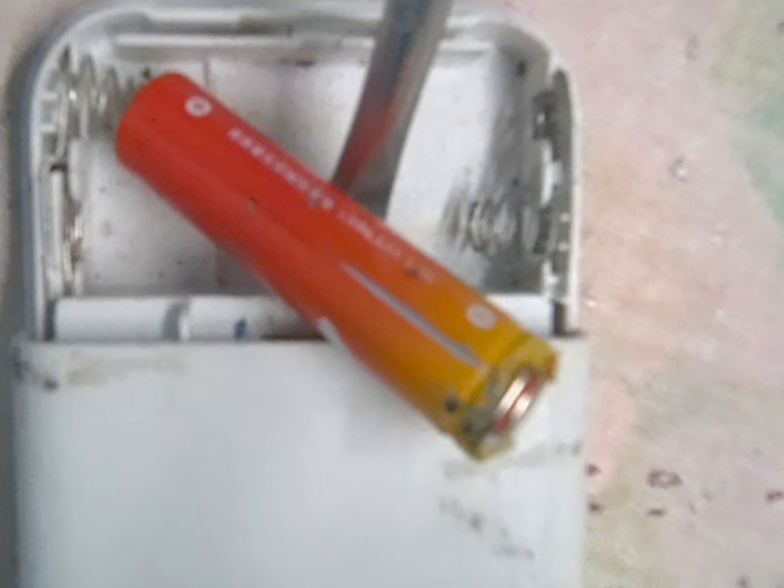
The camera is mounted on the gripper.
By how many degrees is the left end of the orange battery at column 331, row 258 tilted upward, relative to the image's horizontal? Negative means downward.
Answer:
40
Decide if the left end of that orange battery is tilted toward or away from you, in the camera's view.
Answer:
away
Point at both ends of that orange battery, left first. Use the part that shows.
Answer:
column 136, row 95 and column 527, row 422
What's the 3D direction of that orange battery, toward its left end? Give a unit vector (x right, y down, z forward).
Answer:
(-0.77, -0.60, 0.21)
